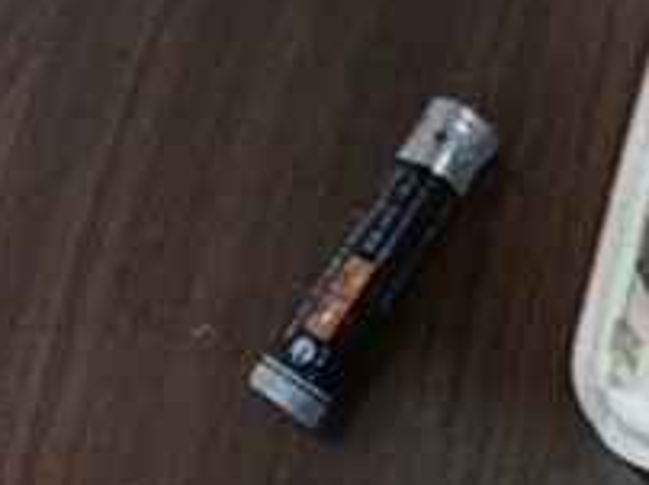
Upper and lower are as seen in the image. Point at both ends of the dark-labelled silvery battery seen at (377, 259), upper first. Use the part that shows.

(473, 110) and (284, 412)

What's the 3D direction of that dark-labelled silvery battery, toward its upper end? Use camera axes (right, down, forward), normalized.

[0.56, -0.82, 0.14]

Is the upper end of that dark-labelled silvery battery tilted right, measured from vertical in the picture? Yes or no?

yes

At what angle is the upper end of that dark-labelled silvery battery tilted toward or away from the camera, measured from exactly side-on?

away by 9 degrees

